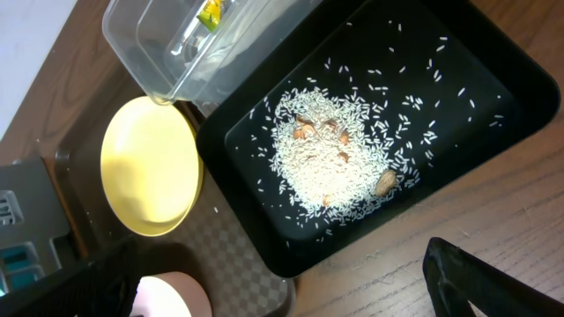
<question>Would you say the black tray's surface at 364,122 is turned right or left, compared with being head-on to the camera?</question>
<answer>Left</answer>
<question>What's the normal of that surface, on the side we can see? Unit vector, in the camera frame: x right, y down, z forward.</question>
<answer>x=-0.42, y=0.03, z=-0.91</answer>
